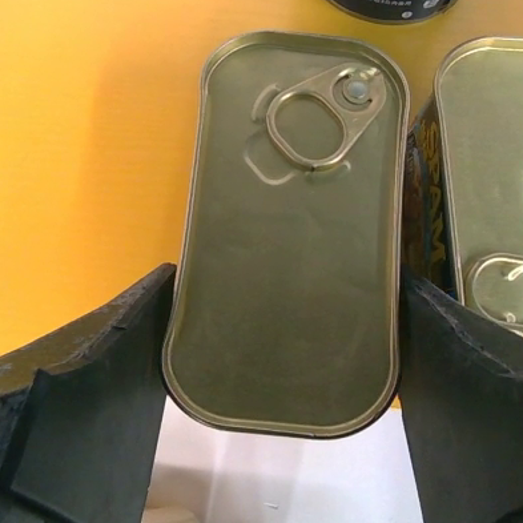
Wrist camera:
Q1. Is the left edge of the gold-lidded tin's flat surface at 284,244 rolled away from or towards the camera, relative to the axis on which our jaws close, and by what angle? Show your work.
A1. Normal (right, down, forward): x=-0.02, y=-0.18, z=-0.98
Line between the fingertips: x=1.00, y=0.00, z=-0.04
Result: towards by 1°

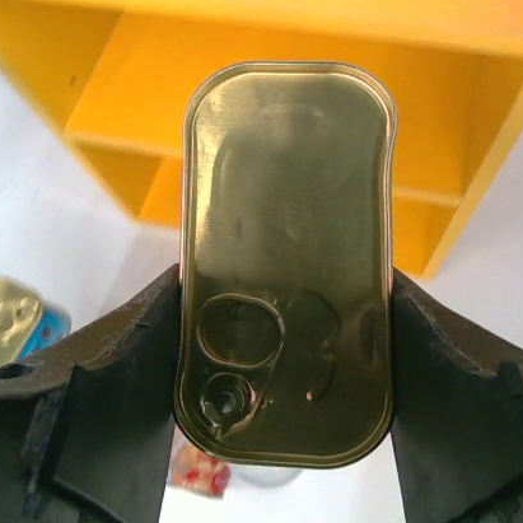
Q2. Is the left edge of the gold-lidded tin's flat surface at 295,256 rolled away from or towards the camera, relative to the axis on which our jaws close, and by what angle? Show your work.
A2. Normal (right, down, forward): x=-0.14, y=-0.05, z=-0.99
Line between the fingertips: x=1.00, y=0.00, z=-0.05
Result: away by 6°

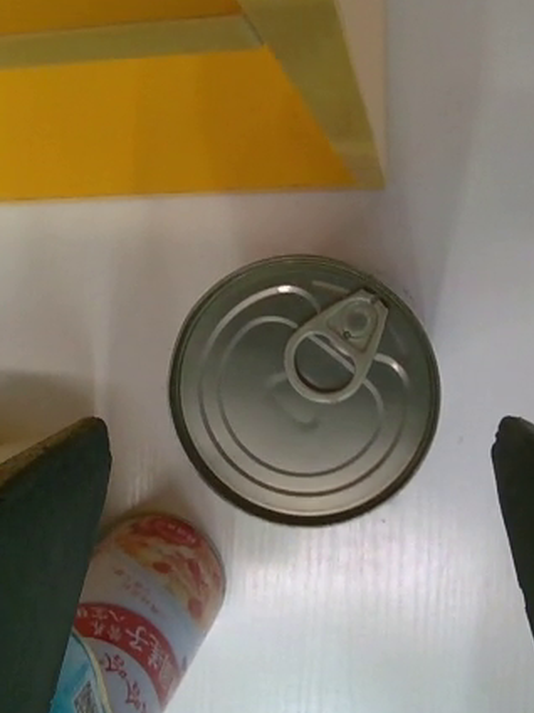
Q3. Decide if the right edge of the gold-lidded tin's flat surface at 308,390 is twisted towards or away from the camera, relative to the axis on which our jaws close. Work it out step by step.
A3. Normal (right, down, forward): x=-0.23, y=0.13, z=-0.96
Line between the fingertips: x=1.00, y=0.00, z=-0.05
Result: towards

